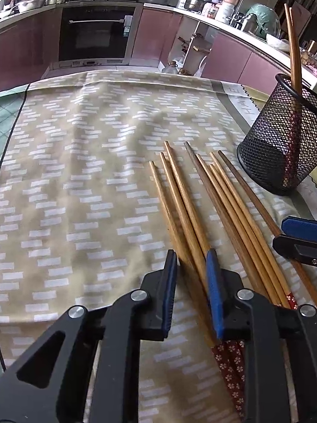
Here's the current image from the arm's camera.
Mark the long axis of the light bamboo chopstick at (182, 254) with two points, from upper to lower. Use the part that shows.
(151, 161) and (217, 345)
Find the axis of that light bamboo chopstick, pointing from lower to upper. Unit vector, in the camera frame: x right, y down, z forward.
(-0.26, -0.84, 0.47)
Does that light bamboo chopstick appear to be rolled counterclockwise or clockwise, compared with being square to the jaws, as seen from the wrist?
counterclockwise
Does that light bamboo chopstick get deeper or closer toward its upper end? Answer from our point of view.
deeper
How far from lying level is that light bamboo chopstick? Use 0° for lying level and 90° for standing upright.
1 degree
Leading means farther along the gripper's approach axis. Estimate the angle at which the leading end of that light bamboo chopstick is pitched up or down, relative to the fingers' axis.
45 degrees up
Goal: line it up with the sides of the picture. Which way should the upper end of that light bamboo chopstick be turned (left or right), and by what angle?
turn it 20 degrees right
